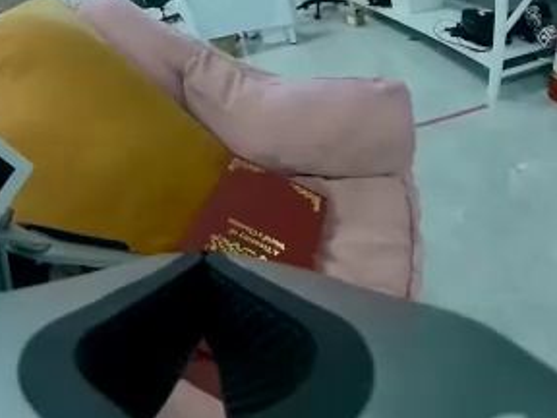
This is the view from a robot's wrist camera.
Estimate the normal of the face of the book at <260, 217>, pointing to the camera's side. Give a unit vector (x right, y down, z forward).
x=0.33, y=-0.47, z=-0.82
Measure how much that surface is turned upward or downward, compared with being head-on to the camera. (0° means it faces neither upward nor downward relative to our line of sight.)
Upward by 27°
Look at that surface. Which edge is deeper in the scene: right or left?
The right edge
